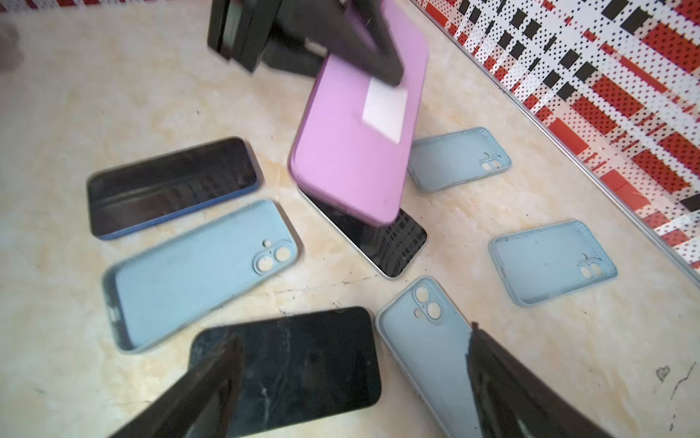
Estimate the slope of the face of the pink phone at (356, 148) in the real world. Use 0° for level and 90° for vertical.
30°
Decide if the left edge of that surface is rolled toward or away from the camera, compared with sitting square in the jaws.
toward the camera
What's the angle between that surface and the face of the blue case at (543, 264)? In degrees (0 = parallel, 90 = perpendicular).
30°
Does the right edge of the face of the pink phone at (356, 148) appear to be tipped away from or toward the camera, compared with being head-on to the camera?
away from the camera
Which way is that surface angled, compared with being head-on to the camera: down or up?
up
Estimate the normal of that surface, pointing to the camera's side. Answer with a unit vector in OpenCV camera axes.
(0.54, -0.12, -0.83)
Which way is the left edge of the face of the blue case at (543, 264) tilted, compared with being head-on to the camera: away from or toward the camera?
toward the camera
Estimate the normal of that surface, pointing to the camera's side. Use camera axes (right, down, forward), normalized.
(0.14, -0.45, -0.88)
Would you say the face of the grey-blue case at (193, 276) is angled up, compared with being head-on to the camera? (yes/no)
yes
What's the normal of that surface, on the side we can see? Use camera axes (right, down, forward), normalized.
(0.14, -0.43, -0.89)
